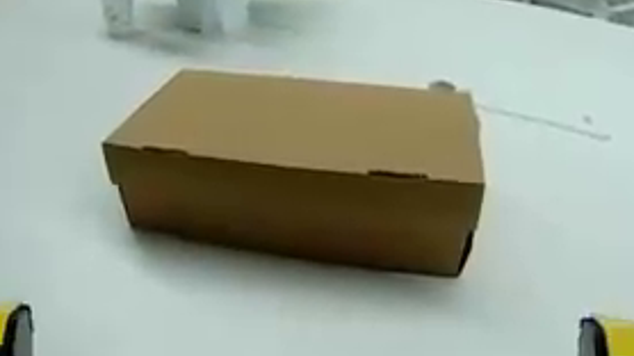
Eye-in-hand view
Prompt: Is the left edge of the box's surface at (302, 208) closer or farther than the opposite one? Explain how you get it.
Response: Normal (right, down, forward): (-0.21, 0.59, -0.78)
Result: farther

